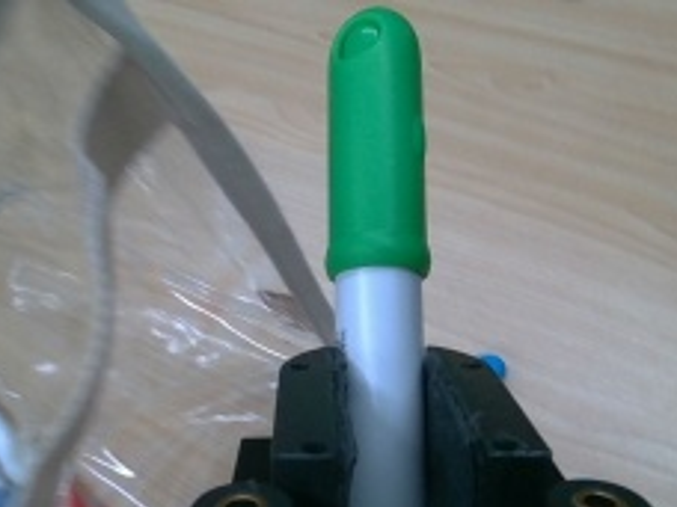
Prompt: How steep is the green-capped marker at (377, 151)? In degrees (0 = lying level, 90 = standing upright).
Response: 19°

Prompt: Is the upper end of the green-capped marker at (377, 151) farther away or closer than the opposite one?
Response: farther away

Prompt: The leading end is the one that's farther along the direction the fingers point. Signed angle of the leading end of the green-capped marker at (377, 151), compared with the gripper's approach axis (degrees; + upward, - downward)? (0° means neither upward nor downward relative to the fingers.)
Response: 66

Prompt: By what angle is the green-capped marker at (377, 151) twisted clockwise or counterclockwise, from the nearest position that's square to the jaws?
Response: 2° CW

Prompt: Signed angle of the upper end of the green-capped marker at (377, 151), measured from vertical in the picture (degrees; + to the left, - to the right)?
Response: -1

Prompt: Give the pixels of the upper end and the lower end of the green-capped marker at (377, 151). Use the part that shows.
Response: (381, 10) and (374, 278)

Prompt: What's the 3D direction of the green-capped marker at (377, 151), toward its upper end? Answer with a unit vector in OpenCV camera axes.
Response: (0.03, -0.97, 0.26)

